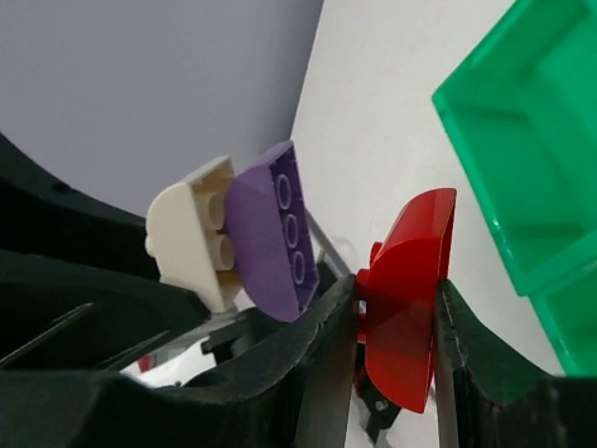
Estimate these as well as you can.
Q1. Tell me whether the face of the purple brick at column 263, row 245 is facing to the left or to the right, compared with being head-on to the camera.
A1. Left.

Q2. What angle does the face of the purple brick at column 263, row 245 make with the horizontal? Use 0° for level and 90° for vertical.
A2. 54°.

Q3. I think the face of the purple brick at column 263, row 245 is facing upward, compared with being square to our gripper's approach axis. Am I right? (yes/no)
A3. Yes.

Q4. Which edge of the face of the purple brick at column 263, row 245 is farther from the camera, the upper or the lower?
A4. Lower.

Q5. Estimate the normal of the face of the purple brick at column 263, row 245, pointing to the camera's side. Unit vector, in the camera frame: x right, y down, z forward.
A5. [-0.20, 0.42, -0.89]

